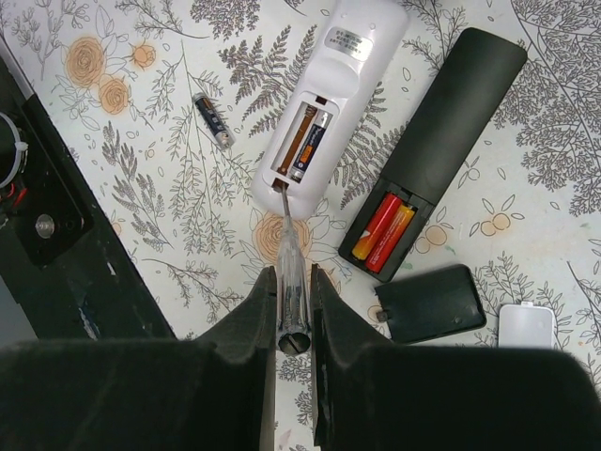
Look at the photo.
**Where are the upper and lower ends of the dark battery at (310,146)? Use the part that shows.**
(326,111) and (293,180)

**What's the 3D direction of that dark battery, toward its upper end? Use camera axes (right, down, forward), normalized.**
x=0.44, y=-0.89, z=-0.12

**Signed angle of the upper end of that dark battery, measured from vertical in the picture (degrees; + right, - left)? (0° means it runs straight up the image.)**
26

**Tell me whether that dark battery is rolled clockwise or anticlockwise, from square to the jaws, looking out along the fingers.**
Clockwise

